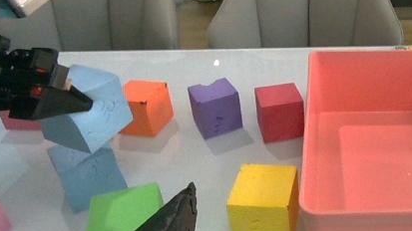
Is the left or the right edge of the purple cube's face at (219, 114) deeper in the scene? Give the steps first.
Normal (right, down, forward): (0.29, 0.46, -0.84)
Result: Right

